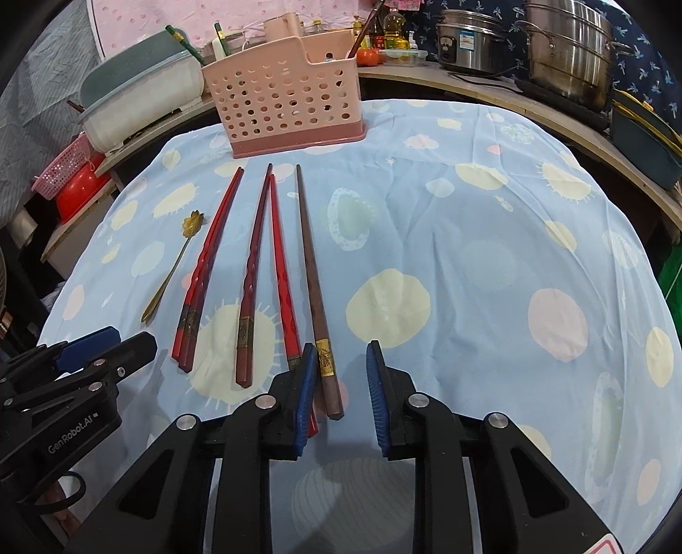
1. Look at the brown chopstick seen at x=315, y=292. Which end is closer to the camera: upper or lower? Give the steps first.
Ends: upper x=298, y=164; lower x=336, y=419
Axis, lower to upper (right, down, forward): x=-0.18, y=-0.74, z=0.65
Result: The lower end
